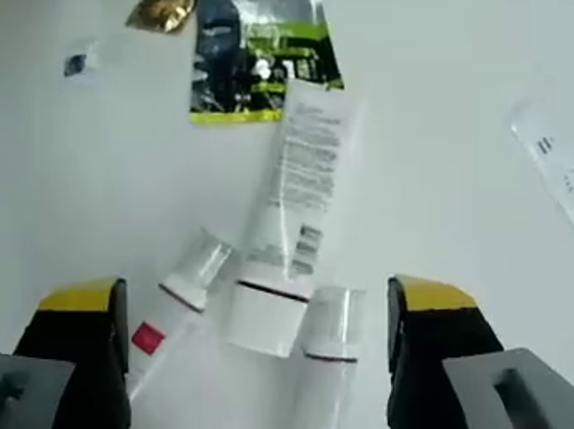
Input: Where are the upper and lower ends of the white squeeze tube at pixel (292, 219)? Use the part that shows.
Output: (323, 86) and (256, 349)
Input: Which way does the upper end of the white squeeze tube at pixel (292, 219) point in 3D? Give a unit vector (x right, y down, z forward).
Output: [0.23, -0.89, 0.38]
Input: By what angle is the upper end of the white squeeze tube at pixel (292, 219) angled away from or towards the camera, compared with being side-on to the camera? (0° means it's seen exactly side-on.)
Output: away from the camera by 26 degrees
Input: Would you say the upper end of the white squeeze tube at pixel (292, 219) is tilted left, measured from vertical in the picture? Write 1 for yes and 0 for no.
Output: 0
